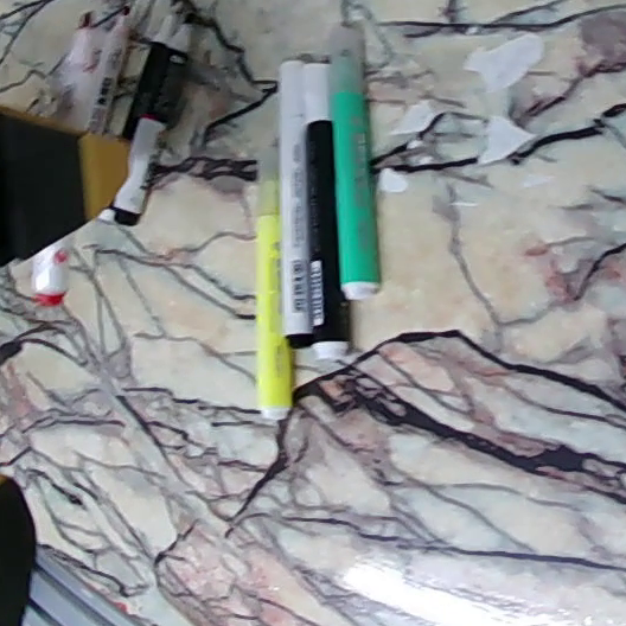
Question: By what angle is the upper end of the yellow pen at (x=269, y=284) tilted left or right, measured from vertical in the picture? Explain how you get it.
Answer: Ends: upper (x=266, y=147); lower (x=275, y=420)
Result: 2° left.

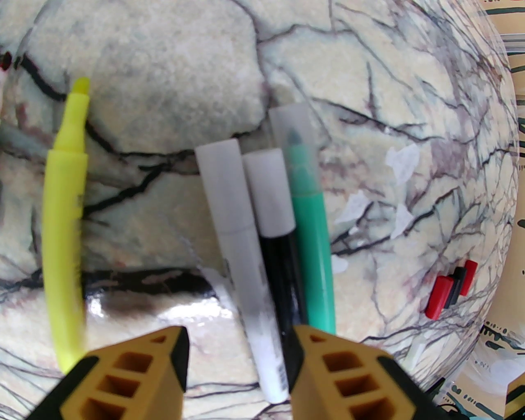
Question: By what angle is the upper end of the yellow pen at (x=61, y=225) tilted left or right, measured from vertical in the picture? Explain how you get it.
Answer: Ends: upper (x=85, y=77); lower (x=74, y=373)
Result: 2° right.

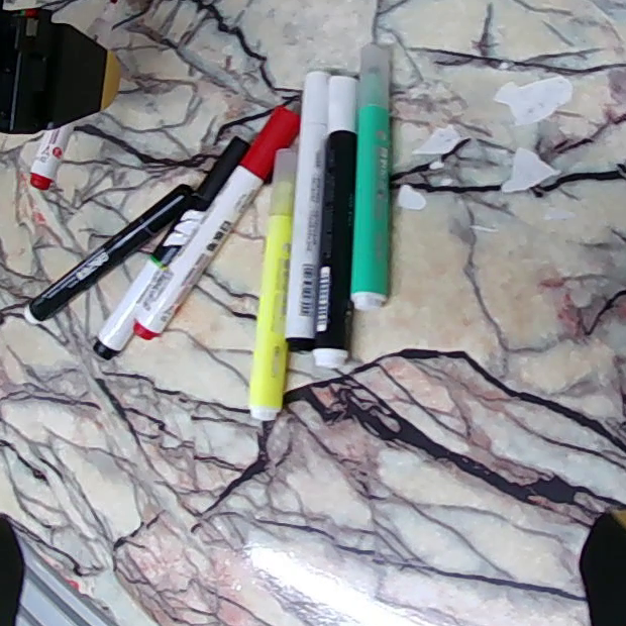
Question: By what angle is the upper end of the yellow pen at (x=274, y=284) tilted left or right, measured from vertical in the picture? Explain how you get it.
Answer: Ends: upper (x=285, y=147); lower (x=265, y=420)
Result: 4° right.

